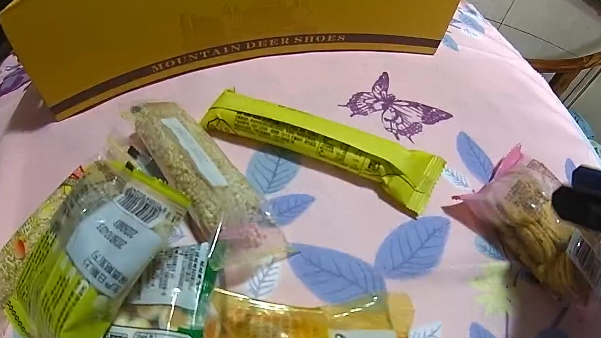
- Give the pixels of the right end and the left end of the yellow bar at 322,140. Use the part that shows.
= 433,191 and 206,105
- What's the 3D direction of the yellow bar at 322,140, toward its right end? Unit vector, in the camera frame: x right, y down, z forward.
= (0.91, 0.37, -0.20)
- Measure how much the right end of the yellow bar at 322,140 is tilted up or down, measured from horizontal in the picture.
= 21° down.
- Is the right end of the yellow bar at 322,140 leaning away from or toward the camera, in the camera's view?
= Toward.
